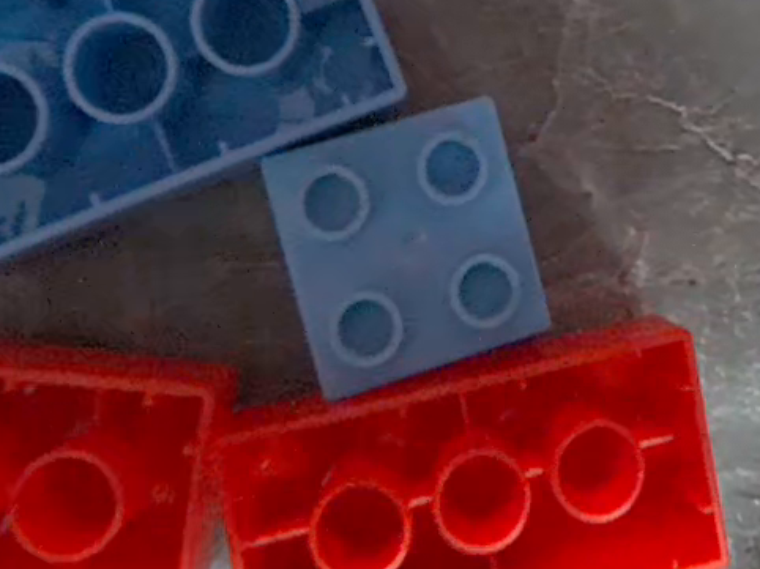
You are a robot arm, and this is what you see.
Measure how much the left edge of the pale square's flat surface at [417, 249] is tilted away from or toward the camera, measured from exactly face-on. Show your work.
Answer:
Normal (right, down, forward): x=-0.03, y=0.10, z=-0.99
Result: 0°.
